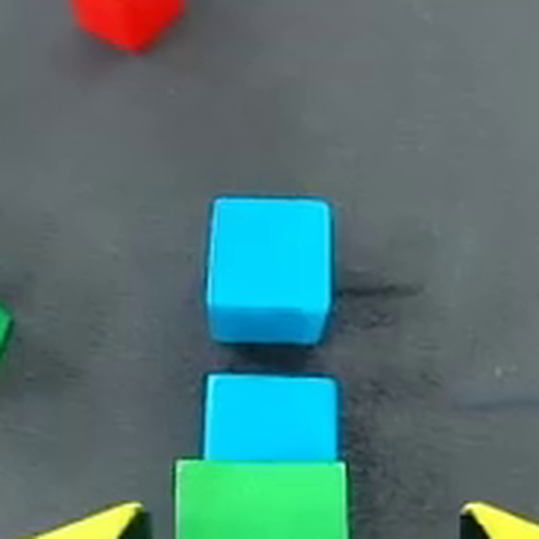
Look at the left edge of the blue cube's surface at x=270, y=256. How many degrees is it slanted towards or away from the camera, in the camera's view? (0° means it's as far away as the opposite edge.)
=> 0°
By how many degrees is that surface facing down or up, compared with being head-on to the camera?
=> 24° up
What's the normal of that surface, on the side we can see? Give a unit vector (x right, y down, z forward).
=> x=0.00, y=-0.38, z=-0.93
